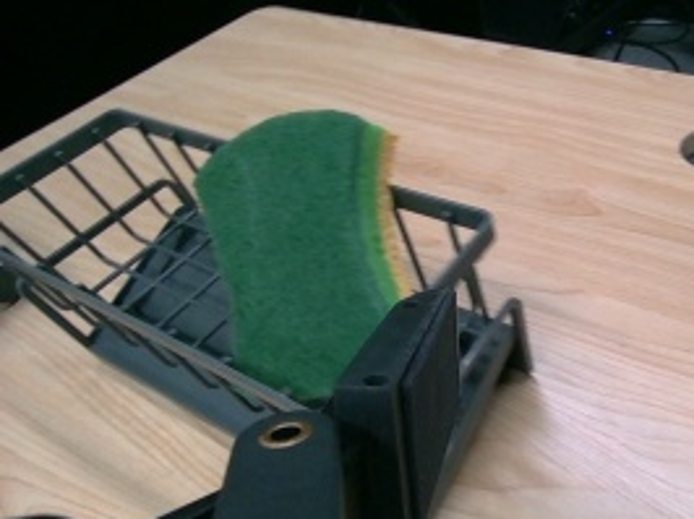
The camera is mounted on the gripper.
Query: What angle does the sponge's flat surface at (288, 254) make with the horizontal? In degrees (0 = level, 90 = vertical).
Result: 39°
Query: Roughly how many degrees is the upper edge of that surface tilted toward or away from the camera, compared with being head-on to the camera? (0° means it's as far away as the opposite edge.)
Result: 7° away from the camera
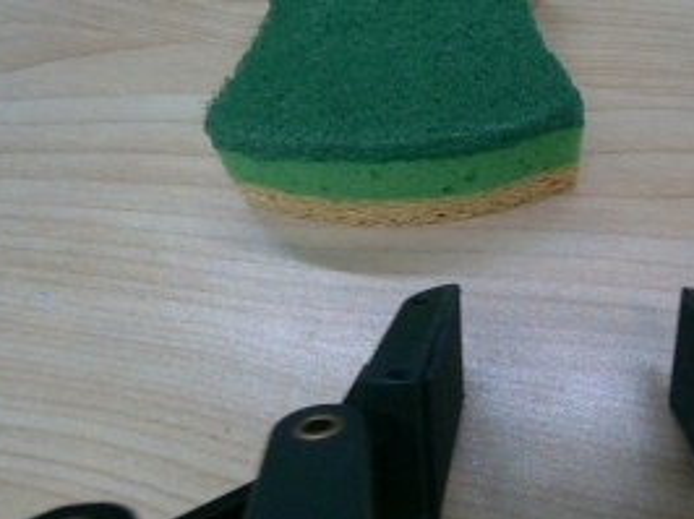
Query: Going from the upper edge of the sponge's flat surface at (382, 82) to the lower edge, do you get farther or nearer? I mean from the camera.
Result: nearer
